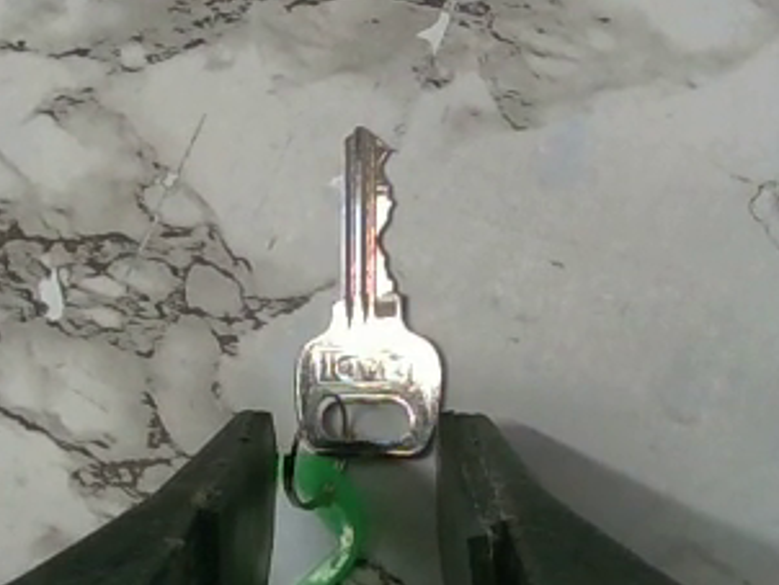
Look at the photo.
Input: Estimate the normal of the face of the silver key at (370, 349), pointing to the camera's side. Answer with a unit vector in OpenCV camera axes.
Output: (-0.40, -0.11, -0.91)
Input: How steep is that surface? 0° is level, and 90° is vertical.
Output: 0°
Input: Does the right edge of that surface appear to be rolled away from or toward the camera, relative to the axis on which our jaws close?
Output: toward
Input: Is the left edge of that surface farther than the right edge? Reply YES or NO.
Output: YES
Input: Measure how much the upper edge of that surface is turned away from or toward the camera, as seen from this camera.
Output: away by 4°
